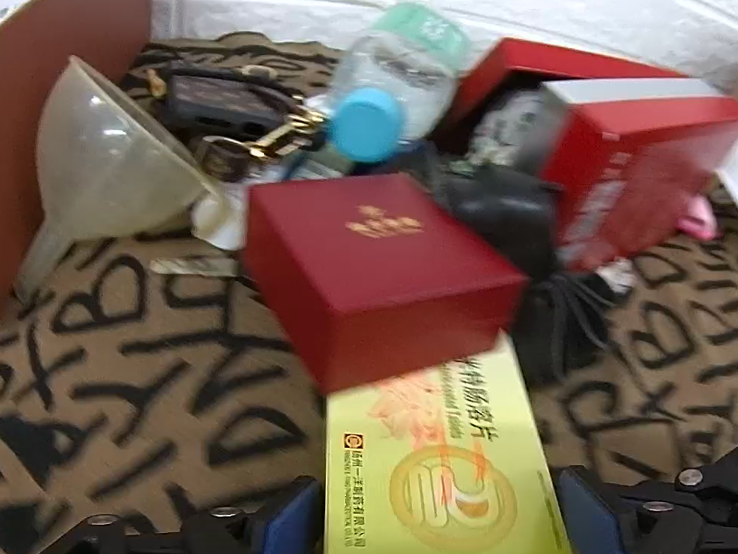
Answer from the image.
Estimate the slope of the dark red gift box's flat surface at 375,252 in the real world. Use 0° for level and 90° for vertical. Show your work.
Normal (right, down, forward): (0.12, -0.80, -0.59)
Up: (0.14, -0.70, -0.70)
Result: 9 deg
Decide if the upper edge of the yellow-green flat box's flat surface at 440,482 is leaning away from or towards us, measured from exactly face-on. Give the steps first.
Normal (right, down, forward): (0.08, -0.75, -0.66)
Result: away from us
